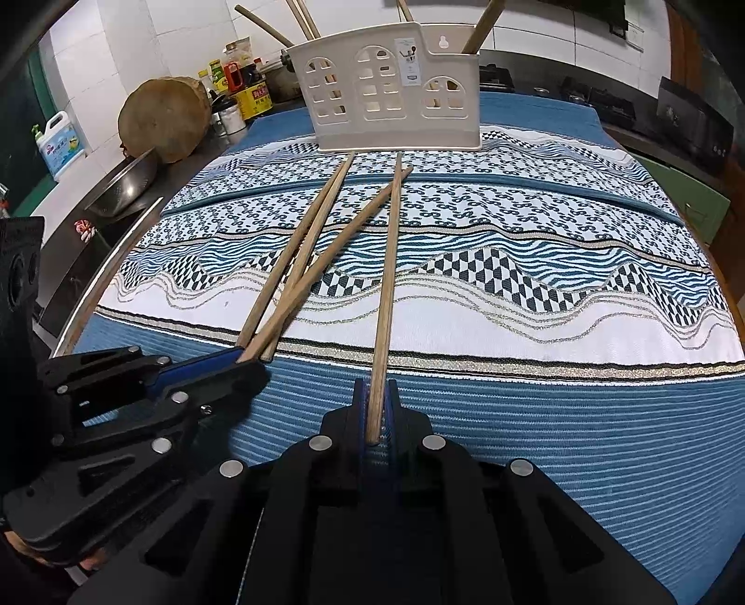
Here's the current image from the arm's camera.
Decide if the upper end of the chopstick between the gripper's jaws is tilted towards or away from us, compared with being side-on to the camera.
Away.
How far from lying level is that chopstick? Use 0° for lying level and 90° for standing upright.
1°.
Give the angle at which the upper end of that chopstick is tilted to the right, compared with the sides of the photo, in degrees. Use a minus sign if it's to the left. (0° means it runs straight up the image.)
6
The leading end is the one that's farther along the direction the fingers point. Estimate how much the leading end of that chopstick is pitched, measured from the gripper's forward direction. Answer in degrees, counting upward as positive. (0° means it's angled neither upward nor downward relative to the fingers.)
42
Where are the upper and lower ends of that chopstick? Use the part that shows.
<399, 152> and <371, 444>
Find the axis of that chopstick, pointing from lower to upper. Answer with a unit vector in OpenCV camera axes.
(0.11, -0.80, 0.59)
